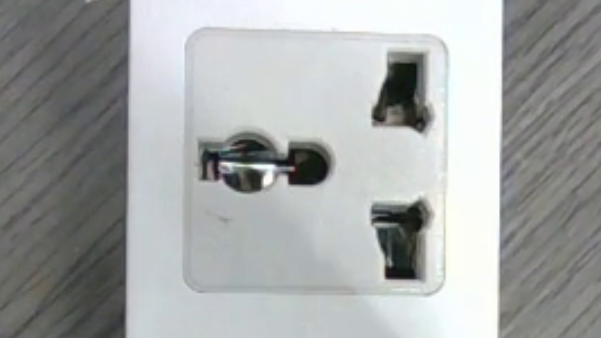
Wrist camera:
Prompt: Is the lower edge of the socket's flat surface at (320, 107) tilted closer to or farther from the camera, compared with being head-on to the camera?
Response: Closer.

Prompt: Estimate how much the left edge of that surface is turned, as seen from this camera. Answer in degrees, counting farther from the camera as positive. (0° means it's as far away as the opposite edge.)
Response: -3

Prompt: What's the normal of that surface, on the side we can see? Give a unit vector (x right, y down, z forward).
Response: x=0.04, y=-0.15, z=-0.99

